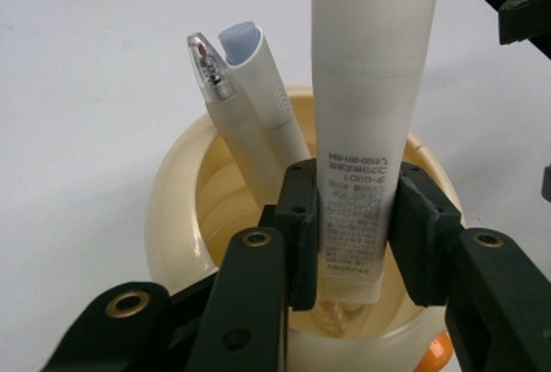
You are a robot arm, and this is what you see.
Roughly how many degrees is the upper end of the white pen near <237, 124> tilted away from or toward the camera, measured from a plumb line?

22° away from the camera

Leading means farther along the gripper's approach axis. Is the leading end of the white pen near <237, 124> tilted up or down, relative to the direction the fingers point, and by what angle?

67° down

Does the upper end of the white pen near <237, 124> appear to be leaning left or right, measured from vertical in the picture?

left

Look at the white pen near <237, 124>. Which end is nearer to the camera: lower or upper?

the upper end

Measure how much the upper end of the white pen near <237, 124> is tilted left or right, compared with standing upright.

32° left

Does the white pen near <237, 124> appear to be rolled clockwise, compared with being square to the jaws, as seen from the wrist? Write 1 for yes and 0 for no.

0

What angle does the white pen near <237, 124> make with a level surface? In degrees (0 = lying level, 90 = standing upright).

53°

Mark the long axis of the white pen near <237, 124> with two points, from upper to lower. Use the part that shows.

<194, 33> and <275, 203>

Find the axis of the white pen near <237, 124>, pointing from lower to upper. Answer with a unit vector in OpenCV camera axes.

(-0.34, -0.74, -0.59)

